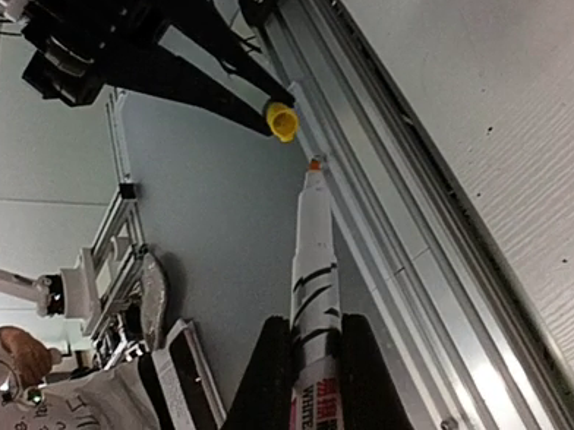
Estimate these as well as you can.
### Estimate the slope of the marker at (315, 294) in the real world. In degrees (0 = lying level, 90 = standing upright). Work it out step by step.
Ends: upper (315, 160); lower (316, 429)
Axis, lower to upper (right, down, forward): (0.05, -0.63, 0.77)
Up: (-0.81, 0.03, -0.59)
Result: 31 degrees

